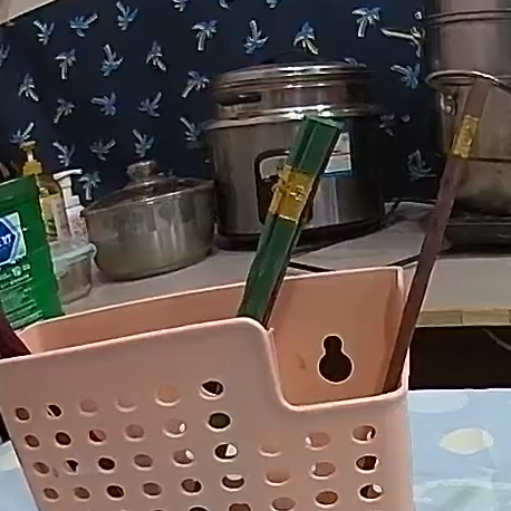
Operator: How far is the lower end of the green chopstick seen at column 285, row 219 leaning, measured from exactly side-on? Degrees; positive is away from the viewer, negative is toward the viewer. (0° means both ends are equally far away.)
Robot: 14
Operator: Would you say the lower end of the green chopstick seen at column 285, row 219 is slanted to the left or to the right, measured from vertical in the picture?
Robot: to the left
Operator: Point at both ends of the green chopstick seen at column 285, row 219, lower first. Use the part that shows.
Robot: column 250, row 323 and column 325, row 117
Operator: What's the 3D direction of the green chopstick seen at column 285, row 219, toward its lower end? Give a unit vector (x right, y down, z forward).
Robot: x=-0.28, y=0.91, z=0.30
